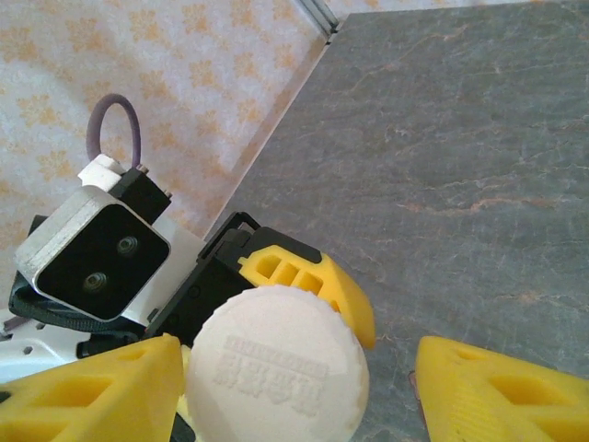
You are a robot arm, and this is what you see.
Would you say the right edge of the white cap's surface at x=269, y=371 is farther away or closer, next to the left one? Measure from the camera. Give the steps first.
Normal (right, down, forward): x=-0.13, y=-0.37, z=-0.92
Result: Closer
